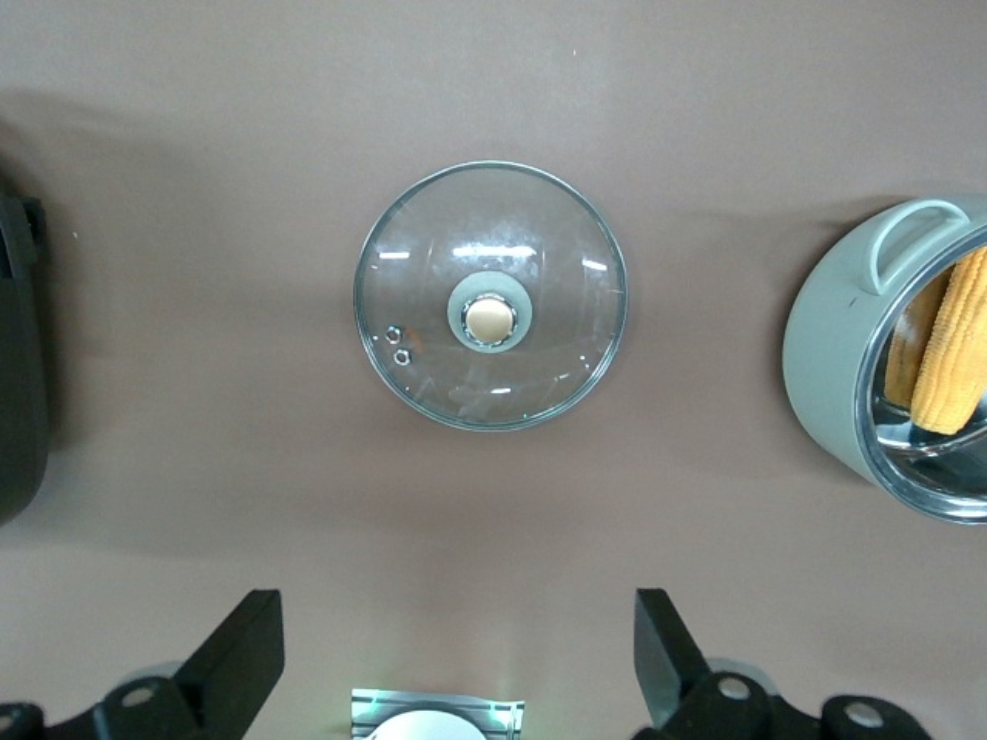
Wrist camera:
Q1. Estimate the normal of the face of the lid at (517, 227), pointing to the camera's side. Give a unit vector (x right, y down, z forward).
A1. x=0.01, y=0.31, z=-0.95

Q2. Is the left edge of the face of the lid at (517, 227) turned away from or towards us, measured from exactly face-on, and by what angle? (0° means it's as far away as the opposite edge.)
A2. 3° towards

